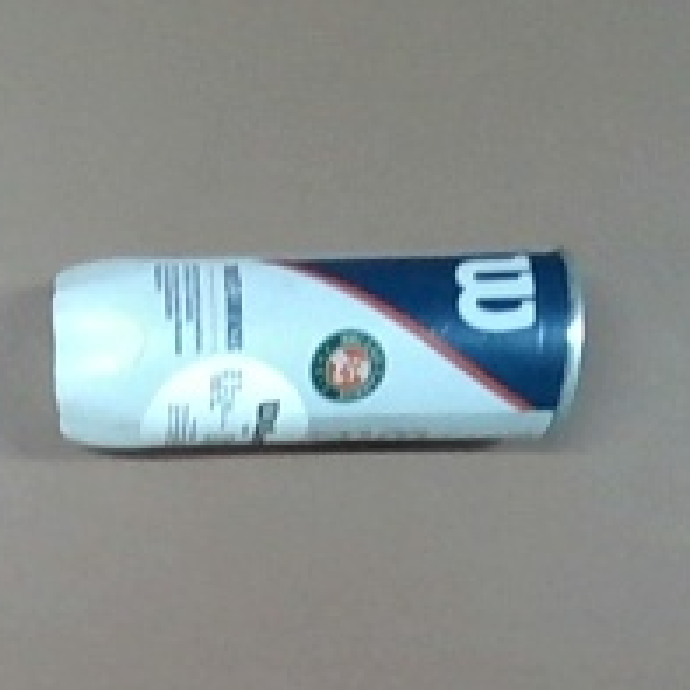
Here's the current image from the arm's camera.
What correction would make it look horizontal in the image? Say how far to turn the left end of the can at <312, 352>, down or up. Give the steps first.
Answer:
Ends: left <53, 358>; right <583, 346>
Result: Turn it up by 1 degree
